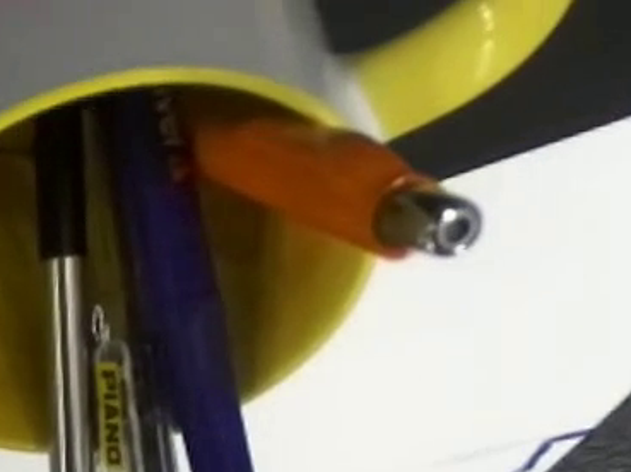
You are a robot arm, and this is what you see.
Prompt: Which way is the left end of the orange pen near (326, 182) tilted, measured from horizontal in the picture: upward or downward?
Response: Up

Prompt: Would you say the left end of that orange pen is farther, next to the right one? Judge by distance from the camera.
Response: Yes

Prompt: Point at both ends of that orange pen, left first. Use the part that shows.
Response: (187, 124) and (473, 244)

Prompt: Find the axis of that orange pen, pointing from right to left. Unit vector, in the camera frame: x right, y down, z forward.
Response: (-0.50, -0.28, 0.82)

